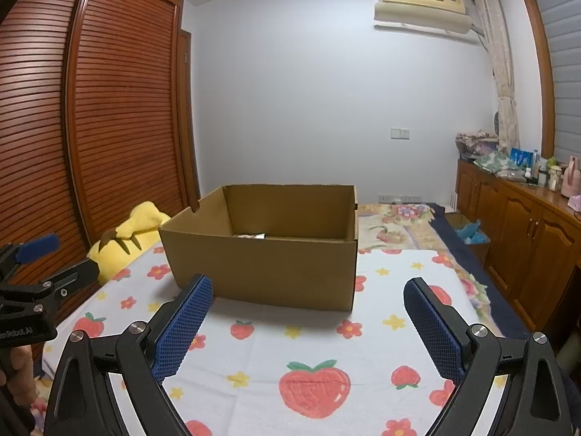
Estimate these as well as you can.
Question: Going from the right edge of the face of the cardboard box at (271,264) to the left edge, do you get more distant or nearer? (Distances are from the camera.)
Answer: More distant

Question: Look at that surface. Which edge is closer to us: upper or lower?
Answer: Upper

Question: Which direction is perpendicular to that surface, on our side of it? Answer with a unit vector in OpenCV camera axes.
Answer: (-0.22, 0.45, -0.87)

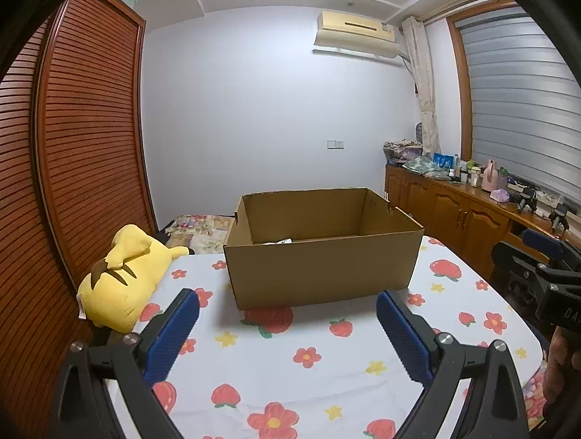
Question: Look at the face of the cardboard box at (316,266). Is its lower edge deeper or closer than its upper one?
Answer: Deeper

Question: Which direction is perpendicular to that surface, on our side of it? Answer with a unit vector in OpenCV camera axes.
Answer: (0.10, 0.43, -0.90)

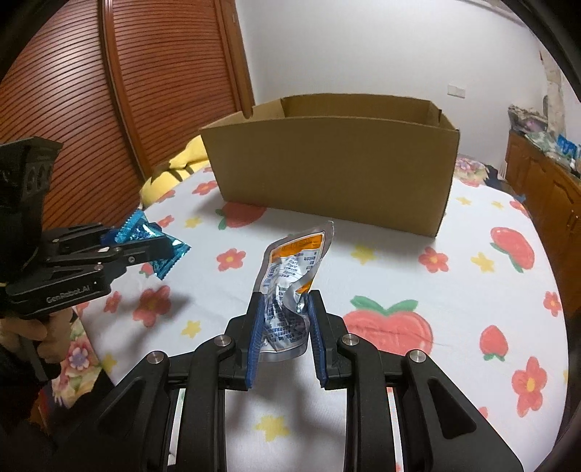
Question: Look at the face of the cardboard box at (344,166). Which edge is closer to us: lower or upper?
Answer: Upper

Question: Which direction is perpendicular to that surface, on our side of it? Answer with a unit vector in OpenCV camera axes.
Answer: (-0.44, 0.67, -0.60)

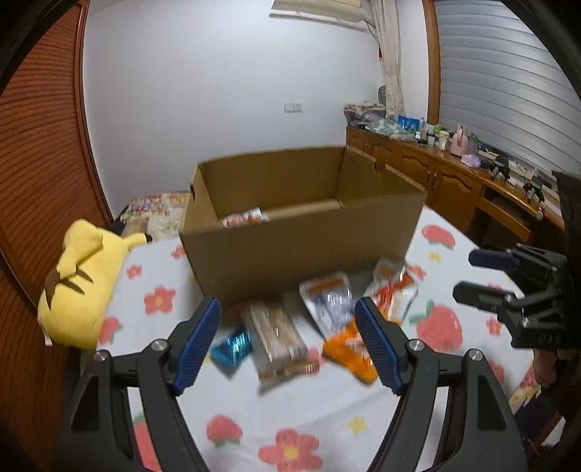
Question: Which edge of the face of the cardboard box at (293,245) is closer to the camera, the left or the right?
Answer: Left

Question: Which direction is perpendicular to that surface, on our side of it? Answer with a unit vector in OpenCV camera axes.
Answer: (0.30, 0.60, -0.74)

